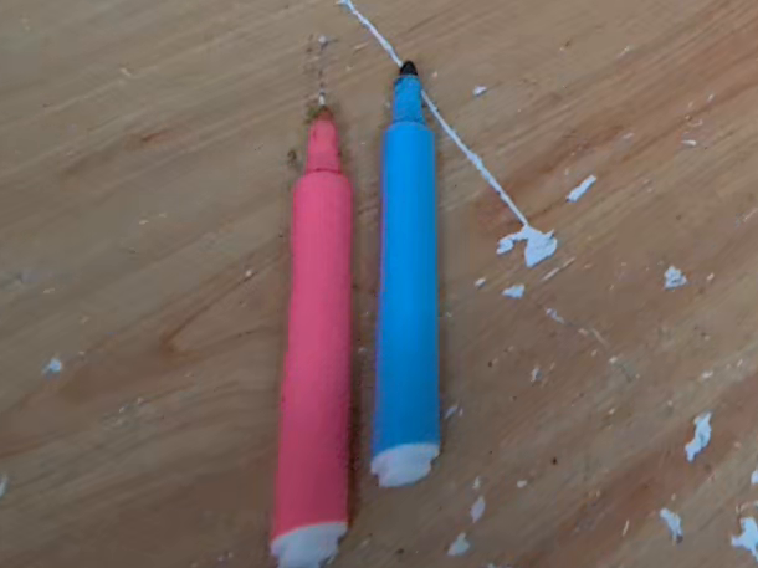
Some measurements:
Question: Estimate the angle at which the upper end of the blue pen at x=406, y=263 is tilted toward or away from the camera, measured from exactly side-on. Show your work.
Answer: Ends: upper x=408, y=62; lower x=404, y=485
Axis, lower to upper (right, down, forward): (-0.05, -0.90, 0.42)
Result: away by 27°

